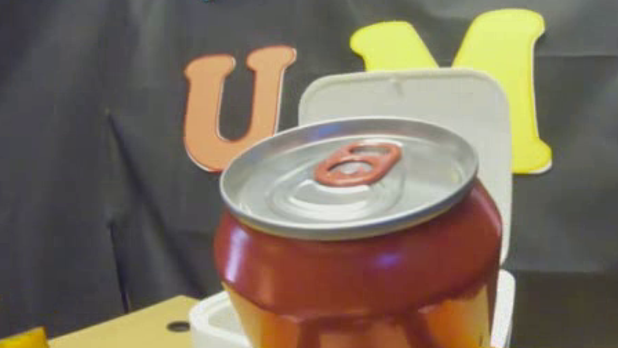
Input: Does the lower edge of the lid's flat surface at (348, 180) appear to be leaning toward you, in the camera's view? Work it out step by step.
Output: Normal (right, down, forward): x=-0.17, y=-0.84, z=-0.51
Result: Yes.
